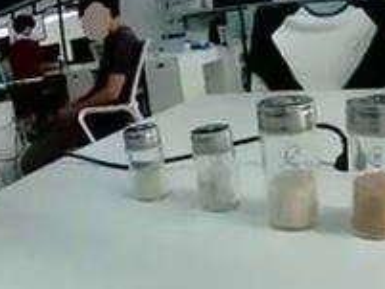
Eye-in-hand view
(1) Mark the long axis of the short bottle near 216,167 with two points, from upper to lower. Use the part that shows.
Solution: 210,124 and 222,211
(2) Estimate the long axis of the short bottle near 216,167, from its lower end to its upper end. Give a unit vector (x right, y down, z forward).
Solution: (-0.13, -0.96, -0.24)
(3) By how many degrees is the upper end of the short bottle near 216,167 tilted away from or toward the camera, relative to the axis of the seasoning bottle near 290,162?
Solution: 0°.
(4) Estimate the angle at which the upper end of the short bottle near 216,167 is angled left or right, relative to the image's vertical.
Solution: 7° left.
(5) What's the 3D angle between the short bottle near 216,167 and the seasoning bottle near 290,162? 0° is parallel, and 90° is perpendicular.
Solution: 0°.
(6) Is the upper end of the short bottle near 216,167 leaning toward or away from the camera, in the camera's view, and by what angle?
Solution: 18° toward the camera.
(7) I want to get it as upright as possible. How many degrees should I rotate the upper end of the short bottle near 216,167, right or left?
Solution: Turn it 1° left.
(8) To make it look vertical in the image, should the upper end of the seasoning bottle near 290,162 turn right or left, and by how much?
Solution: Turn it 4° right.
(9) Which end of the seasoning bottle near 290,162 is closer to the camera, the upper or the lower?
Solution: The upper end.
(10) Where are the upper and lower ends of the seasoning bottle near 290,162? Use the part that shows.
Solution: 284,94 and 295,230
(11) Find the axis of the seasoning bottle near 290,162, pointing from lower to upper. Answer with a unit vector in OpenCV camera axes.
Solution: (-0.14, -0.96, -0.24)
